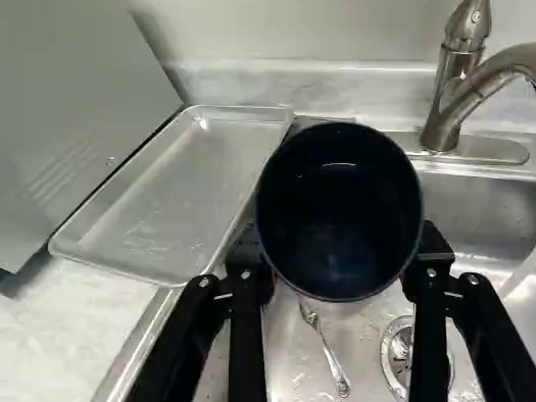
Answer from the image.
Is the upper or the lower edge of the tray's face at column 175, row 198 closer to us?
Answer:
Lower
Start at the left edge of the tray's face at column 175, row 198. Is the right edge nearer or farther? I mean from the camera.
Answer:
Nearer
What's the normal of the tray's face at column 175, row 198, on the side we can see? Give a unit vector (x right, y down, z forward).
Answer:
(-0.27, -0.60, -0.76)
